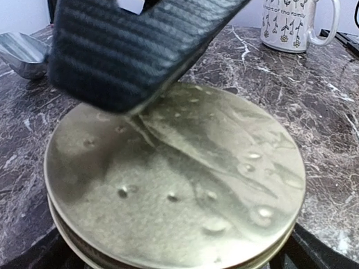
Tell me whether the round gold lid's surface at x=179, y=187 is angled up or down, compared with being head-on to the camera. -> up
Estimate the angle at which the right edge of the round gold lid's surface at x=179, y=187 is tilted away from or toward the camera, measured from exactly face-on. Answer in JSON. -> {"direction": "away", "degrees": 5}
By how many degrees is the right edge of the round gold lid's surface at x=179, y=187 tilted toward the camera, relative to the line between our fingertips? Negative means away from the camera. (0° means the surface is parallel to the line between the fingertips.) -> -4
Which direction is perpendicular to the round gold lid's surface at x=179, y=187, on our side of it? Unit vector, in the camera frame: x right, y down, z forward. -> (0.07, -0.75, -0.66)
